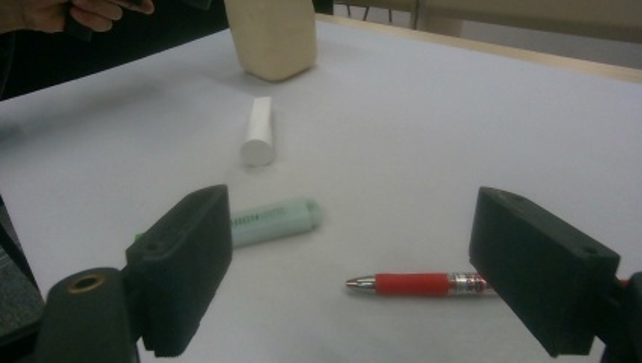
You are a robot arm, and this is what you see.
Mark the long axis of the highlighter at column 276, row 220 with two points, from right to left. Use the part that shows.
column 320, row 209 and column 230, row 231
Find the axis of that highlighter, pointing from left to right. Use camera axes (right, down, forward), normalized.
x=0.97, y=-0.22, z=0.12
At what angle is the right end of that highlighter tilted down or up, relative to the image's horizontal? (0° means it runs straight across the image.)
Up by 13 degrees
